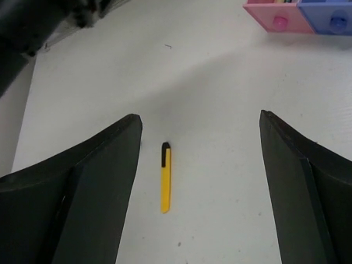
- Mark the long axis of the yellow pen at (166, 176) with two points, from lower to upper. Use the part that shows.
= (165, 212) and (167, 142)
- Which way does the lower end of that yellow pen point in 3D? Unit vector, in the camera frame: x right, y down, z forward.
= x=-0.01, y=0.98, z=-0.17
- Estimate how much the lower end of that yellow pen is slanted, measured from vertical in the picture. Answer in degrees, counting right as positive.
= -1
